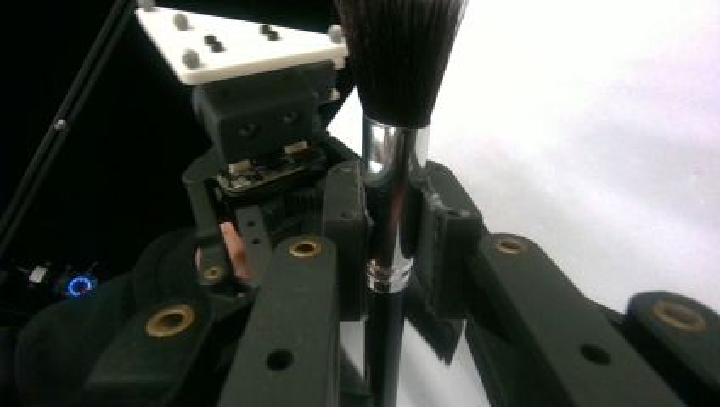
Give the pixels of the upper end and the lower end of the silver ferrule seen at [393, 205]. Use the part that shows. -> [396, 117] and [390, 292]
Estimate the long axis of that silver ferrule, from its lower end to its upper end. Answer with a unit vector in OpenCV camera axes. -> (0.00, -0.94, -0.35)
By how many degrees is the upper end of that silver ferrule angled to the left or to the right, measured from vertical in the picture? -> right by 2 degrees
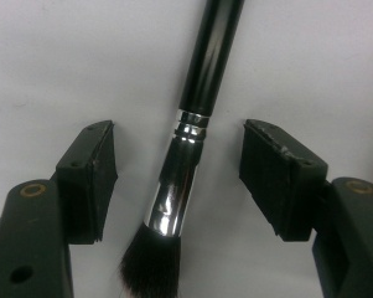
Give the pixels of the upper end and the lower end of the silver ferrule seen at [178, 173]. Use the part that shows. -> [194, 113] and [161, 234]
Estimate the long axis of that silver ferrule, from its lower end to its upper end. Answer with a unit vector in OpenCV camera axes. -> (0.26, -0.96, -0.15)
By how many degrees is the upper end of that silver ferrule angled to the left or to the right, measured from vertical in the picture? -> right by 15 degrees
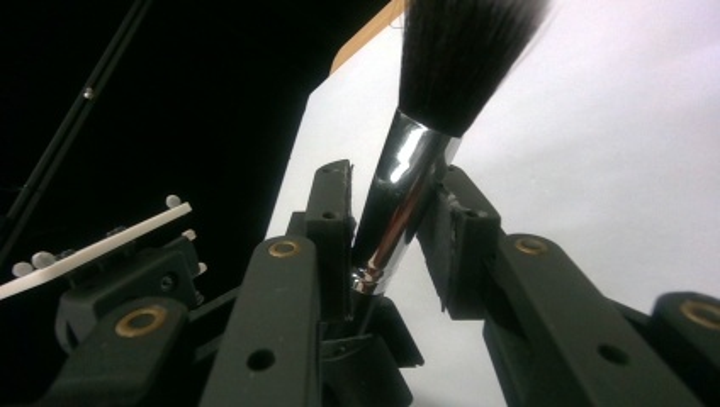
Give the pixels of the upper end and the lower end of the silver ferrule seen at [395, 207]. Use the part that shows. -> [430, 122] and [361, 292]
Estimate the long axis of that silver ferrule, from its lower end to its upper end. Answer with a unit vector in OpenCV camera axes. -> (0.33, -0.88, -0.33)
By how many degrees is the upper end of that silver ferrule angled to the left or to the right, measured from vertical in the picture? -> right by 22 degrees
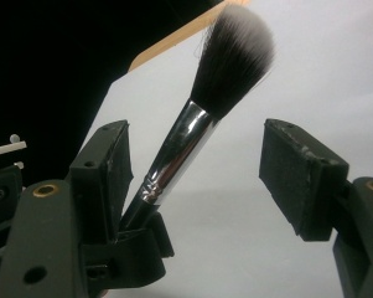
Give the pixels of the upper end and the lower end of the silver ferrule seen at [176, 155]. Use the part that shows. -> [206, 109] and [147, 201]
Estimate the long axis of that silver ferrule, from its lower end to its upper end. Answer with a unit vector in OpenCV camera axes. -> (0.52, -0.81, -0.28)
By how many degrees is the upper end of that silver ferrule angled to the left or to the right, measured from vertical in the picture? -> right by 32 degrees
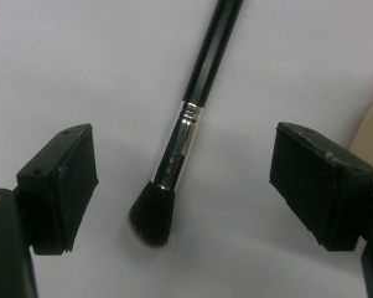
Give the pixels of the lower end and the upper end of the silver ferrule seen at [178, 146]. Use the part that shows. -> [162, 188] and [193, 104]
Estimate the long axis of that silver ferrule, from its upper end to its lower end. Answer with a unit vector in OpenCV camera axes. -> (-0.36, 0.93, 0.07)
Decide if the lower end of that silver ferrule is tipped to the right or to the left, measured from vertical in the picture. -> left
